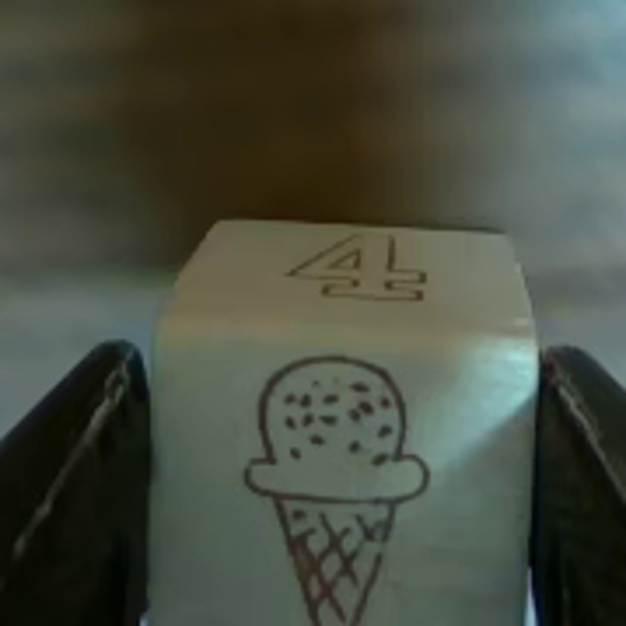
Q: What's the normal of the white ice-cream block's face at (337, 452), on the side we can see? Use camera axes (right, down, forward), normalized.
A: x=-0.10, y=0.35, z=-0.93
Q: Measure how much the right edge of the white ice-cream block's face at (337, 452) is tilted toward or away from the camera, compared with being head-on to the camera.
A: toward by 5°
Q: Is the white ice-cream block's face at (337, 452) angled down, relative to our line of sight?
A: yes
